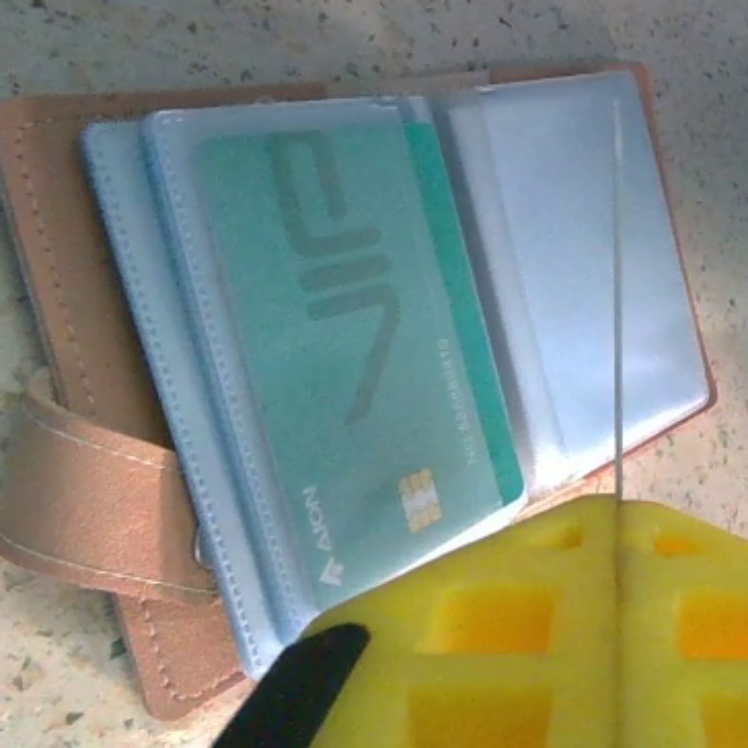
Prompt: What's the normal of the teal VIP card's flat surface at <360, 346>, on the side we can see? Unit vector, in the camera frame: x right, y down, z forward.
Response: (0.55, -0.05, -0.83)

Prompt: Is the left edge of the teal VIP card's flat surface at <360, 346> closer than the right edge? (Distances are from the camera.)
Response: Yes.

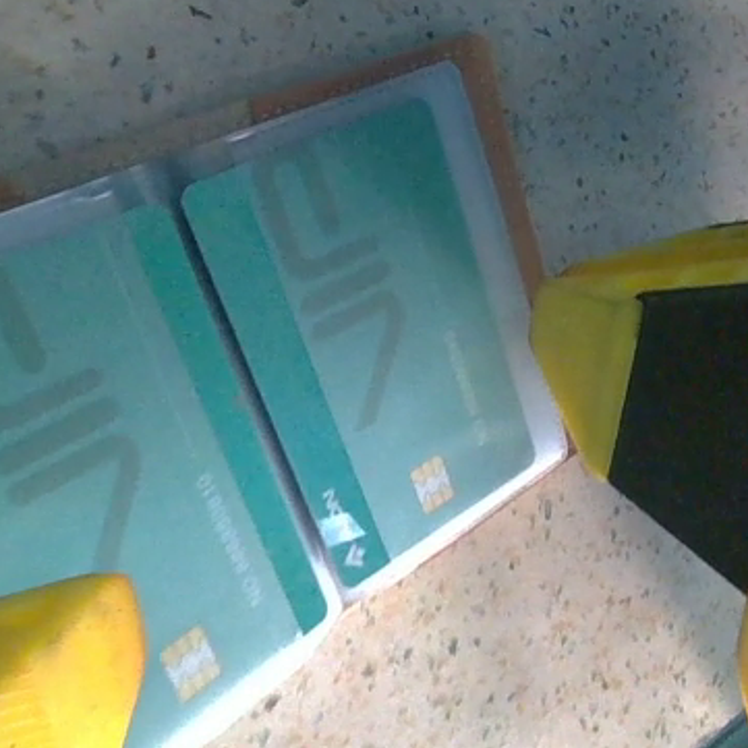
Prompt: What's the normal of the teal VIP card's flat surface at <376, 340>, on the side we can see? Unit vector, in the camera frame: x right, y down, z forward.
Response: (0.53, 0.13, -0.84)

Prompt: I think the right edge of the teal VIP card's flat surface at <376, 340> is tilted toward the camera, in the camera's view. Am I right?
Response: No.

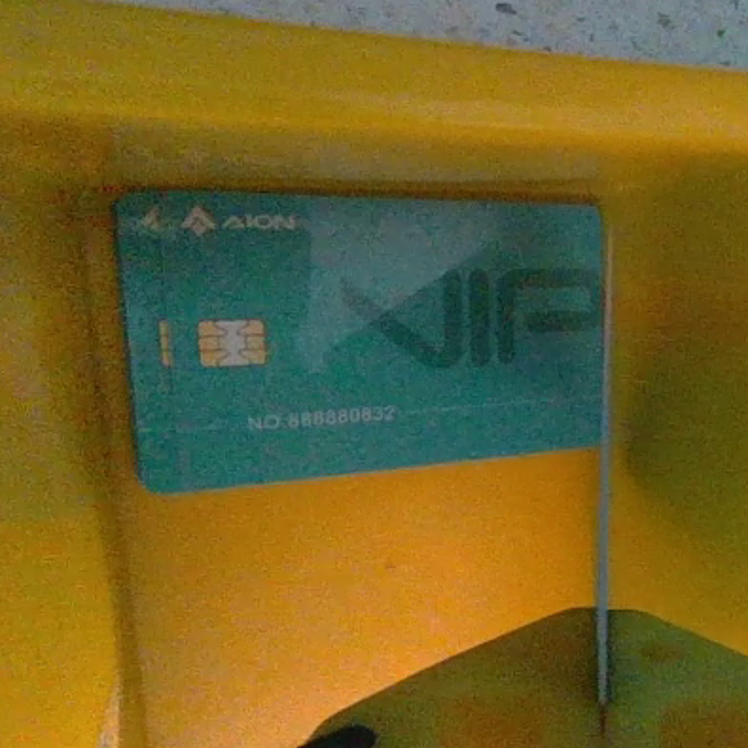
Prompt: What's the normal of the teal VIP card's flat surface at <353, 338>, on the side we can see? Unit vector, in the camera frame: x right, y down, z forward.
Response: (0.15, 0.14, -0.98)

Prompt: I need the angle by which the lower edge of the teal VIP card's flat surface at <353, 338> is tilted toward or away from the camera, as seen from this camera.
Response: 5 deg away from the camera.

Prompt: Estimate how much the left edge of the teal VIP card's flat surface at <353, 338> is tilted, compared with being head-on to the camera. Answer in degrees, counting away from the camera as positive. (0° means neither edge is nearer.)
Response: -7

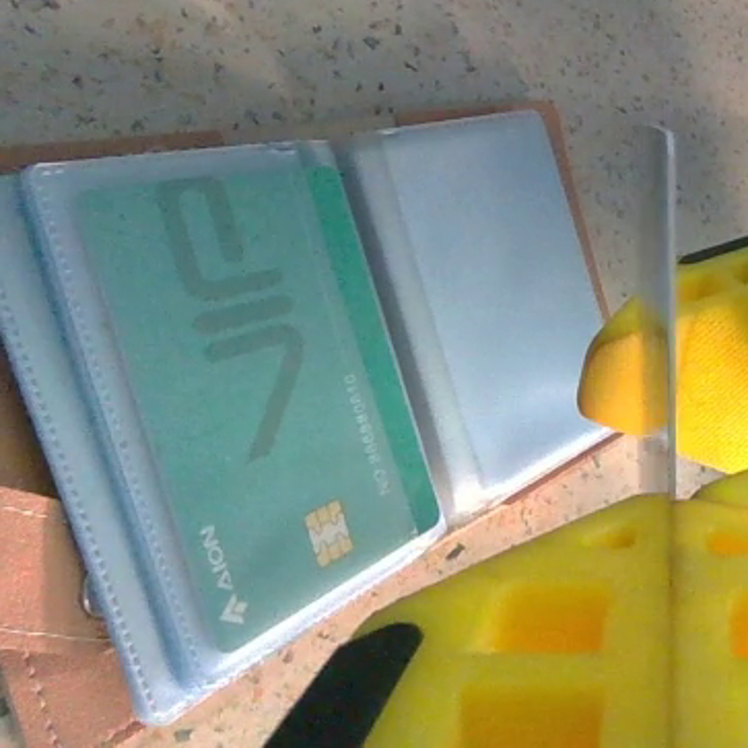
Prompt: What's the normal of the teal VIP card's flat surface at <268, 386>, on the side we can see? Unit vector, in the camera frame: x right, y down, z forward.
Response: (0.58, -0.12, -0.81)

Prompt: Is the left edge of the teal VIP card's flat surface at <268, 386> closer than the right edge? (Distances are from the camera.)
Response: Yes.

